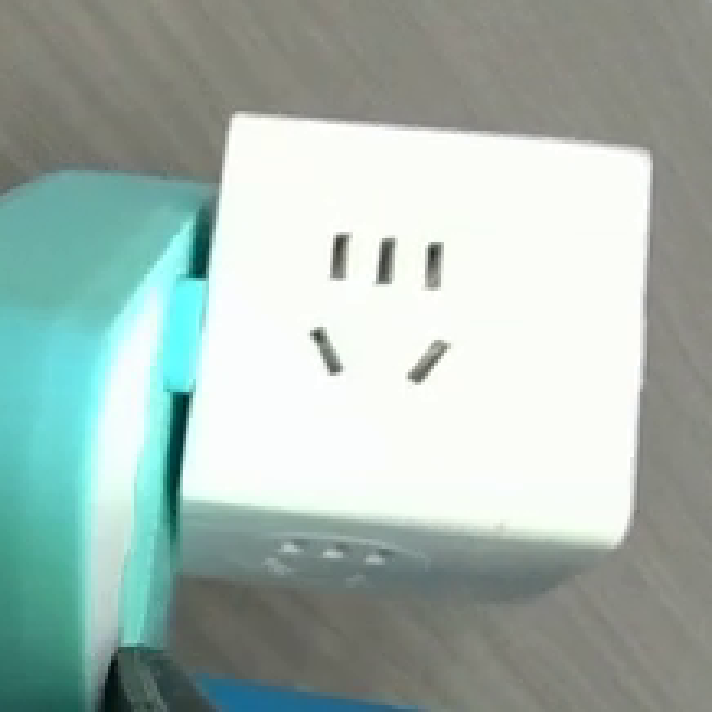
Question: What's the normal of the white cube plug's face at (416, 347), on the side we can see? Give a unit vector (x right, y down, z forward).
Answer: [0.21, -0.34, -0.92]

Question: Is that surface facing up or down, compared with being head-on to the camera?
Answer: up

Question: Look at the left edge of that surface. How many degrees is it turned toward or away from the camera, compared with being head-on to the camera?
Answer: 16 degrees toward the camera

